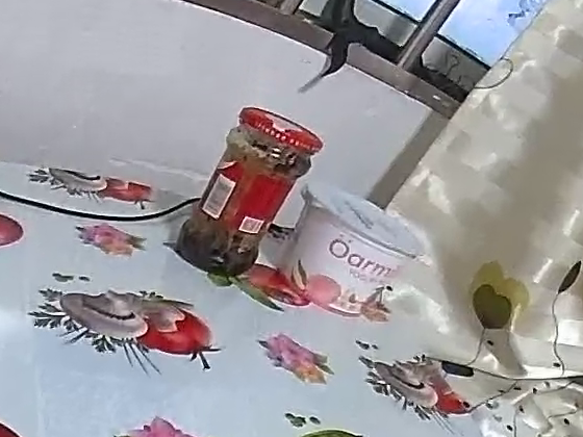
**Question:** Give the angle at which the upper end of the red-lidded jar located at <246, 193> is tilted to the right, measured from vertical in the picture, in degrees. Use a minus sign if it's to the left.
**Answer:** 28

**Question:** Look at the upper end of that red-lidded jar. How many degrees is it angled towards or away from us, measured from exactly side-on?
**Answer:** Towards us by 16°

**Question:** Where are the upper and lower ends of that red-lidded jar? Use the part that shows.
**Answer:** <288, 118> and <206, 270>

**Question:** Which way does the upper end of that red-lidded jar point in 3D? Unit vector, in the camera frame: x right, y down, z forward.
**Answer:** (0.46, -0.85, -0.27)

